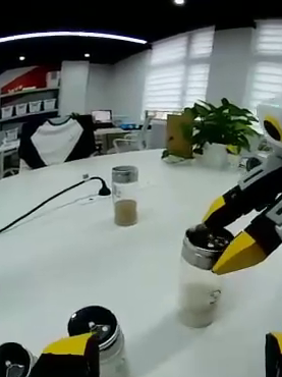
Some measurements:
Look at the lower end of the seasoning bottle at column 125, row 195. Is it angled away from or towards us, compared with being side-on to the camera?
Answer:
away from us
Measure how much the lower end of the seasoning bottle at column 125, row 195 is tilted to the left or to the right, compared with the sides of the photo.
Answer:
to the right by 1 degree
